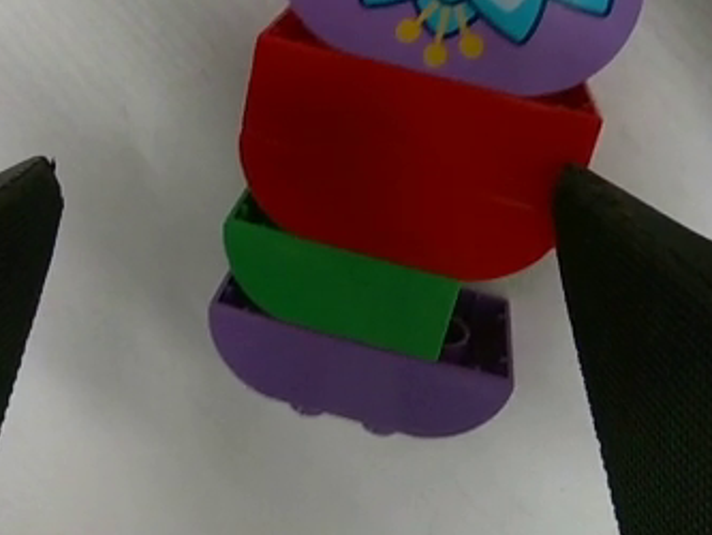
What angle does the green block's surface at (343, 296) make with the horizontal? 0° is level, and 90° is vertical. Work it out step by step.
Normal (right, down, forward): x=-0.14, y=0.48, z=-0.87
Up: x=-0.15, y=0.48, z=-0.86
Result: 1°
